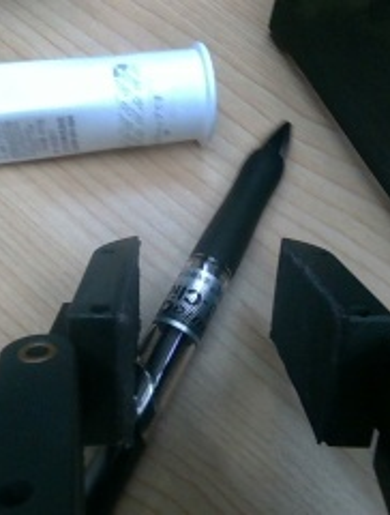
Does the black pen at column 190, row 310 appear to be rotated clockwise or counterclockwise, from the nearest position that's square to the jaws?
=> CW
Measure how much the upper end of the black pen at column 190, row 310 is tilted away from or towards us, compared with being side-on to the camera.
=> 22° away
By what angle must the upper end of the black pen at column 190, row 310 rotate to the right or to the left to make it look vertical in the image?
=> turn it 26° left
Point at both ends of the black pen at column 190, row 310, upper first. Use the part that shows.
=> column 283, row 121 and column 91, row 513
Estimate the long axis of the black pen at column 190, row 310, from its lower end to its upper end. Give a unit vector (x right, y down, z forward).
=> x=0.41, y=-0.81, z=0.41
